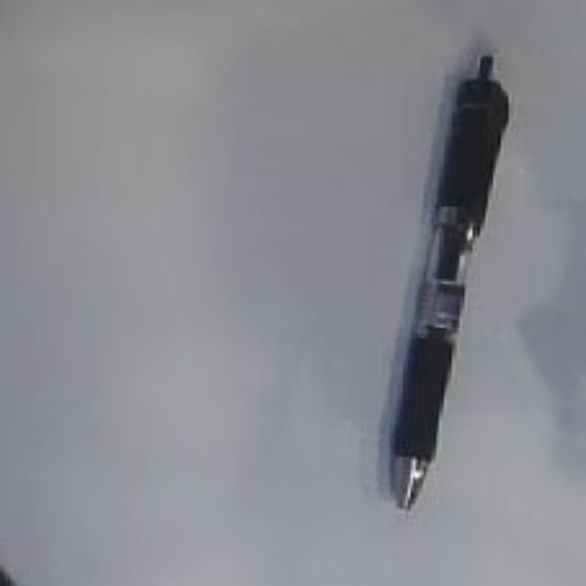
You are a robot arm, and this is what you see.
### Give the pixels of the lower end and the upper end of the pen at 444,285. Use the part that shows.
400,507 and 491,55

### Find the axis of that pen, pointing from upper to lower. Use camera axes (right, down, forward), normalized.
(-0.18, 0.97, -0.13)

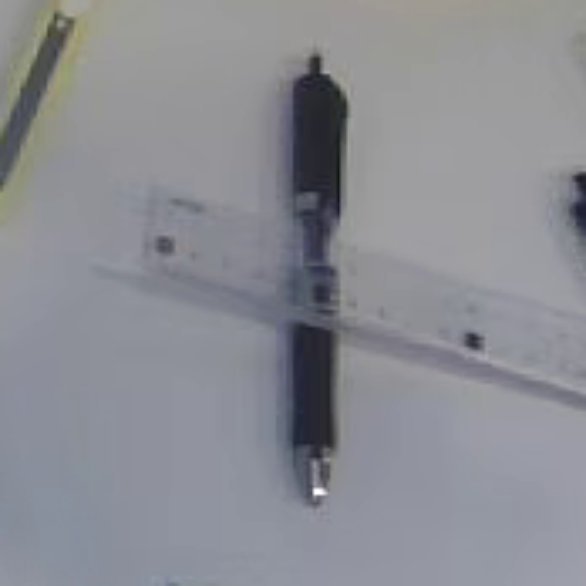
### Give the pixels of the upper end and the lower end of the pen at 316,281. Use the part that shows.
320,55 and 312,506

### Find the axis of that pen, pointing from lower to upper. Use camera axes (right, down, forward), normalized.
(0.02, -0.91, 0.42)

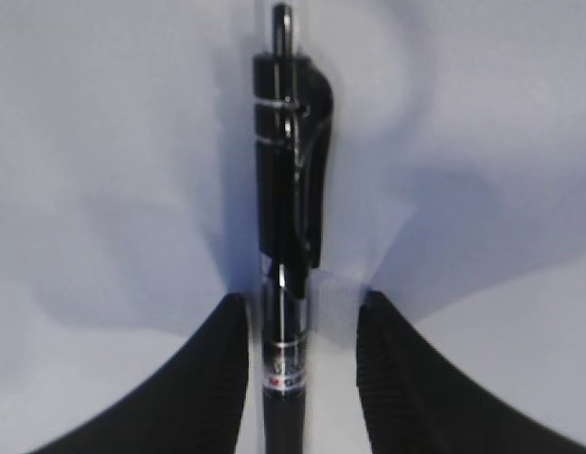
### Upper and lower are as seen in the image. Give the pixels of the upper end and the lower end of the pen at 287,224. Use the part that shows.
291,3 and 282,453

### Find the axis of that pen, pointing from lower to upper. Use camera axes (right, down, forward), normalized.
(0.02, -0.91, -0.42)

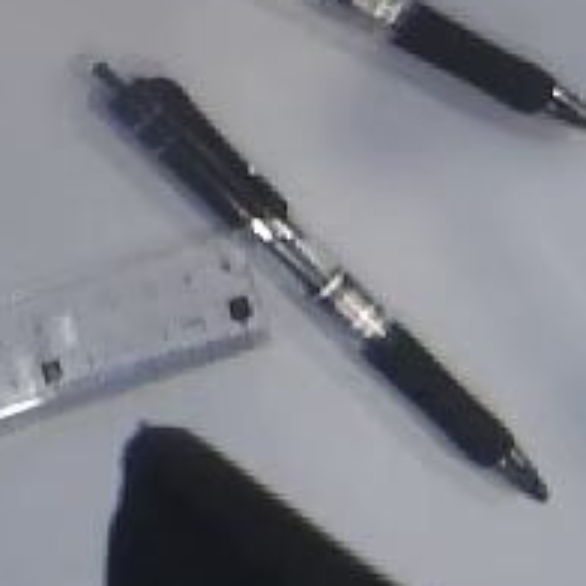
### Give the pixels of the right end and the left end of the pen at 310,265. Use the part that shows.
545,498 and 103,61

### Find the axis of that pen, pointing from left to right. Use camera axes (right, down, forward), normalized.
(0.65, 0.70, 0.31)

